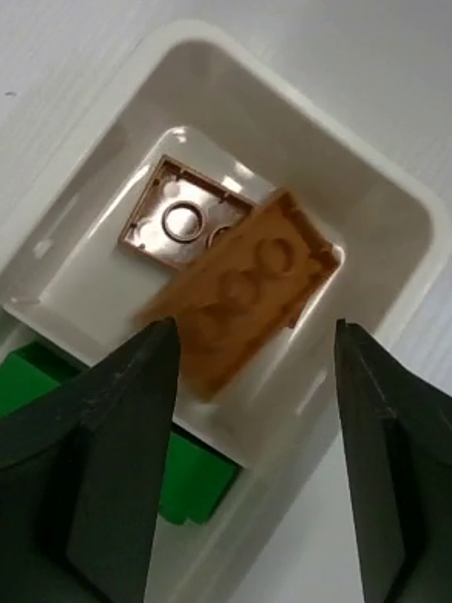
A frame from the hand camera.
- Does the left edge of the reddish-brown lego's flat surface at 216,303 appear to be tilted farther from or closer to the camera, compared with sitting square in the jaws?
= closer to the camera
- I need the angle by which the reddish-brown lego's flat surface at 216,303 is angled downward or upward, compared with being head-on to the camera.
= 2° upward
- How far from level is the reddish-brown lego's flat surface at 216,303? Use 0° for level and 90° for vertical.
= 10°
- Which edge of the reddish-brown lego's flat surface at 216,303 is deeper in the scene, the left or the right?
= the right edge
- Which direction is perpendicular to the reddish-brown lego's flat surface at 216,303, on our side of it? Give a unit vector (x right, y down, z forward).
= (0.26, -0.04, -0.96)
